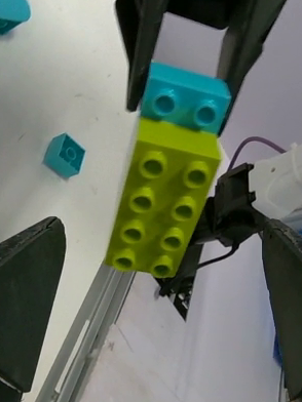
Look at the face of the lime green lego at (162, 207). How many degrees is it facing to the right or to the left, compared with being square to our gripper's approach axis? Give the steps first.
Normal (right, down, forward): (-0.04, 0.57, -0.82)
Fingers: (0.05, -0.80, 0.59)
Result: To the right by 1°
